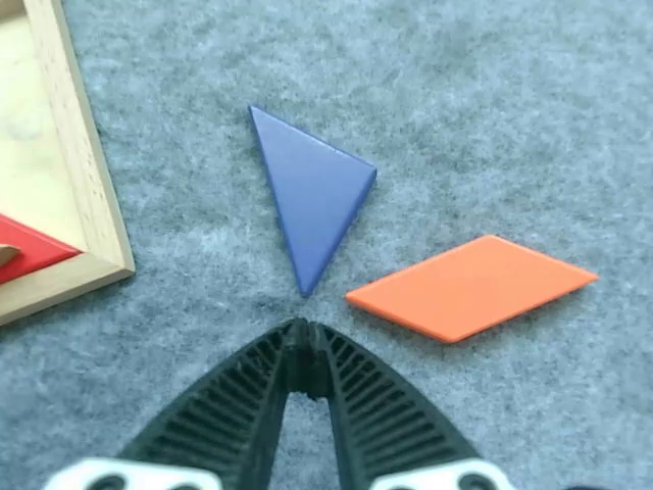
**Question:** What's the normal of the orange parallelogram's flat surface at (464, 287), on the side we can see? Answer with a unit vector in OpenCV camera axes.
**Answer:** x=-0.05, y=-0.26, z=-0.97

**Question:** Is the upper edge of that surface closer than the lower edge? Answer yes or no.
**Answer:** no

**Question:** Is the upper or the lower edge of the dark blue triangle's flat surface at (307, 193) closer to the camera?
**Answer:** the lower edge

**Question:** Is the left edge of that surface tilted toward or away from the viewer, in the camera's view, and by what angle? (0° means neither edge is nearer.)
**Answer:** 5° away from the viewer

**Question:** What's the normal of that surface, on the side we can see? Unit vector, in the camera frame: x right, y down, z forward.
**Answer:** x=-0.04, y=-0.23, z=-0.97

